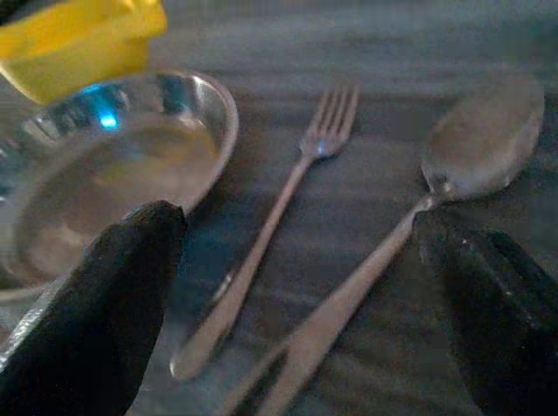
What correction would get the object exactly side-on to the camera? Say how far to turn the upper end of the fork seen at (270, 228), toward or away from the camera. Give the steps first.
Ends: upper (352, 83); lower (182, 381)
Axis, lower to upper (right, down, forward): [0.44, -0.76, 0.48]
Result: turn it toward the camera by 32°
